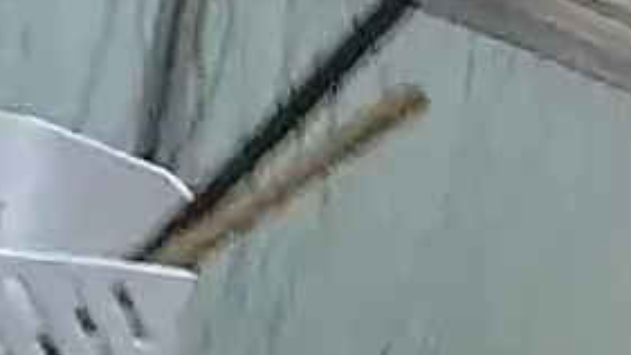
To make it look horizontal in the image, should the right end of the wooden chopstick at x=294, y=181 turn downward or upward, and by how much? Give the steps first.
Ends: right x=424, y=92; left x=163, y=270
Result: Turn it down by 34°

